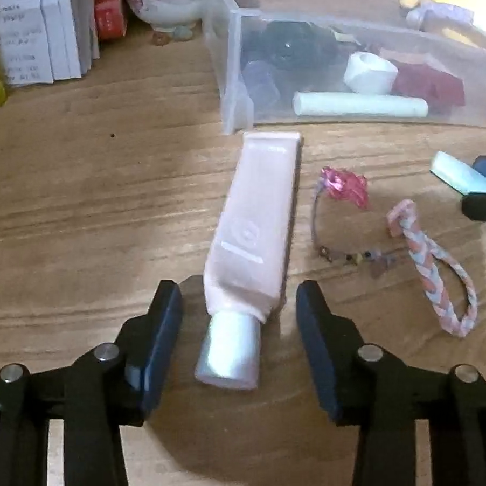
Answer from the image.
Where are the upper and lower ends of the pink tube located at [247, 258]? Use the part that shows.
[271, 127] and [221, 388]
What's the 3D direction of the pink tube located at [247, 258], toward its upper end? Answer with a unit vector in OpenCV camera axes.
[0.16, -0.77, 0.62]
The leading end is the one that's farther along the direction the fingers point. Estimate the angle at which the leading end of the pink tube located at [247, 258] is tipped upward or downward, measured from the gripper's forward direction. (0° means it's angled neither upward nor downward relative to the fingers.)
29° up
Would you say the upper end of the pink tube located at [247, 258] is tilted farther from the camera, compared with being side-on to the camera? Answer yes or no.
Yes
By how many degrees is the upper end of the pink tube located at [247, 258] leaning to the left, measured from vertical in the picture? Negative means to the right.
-11
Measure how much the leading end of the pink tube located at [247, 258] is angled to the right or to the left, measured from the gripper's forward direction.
11° right
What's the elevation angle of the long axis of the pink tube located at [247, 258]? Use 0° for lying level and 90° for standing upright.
5°
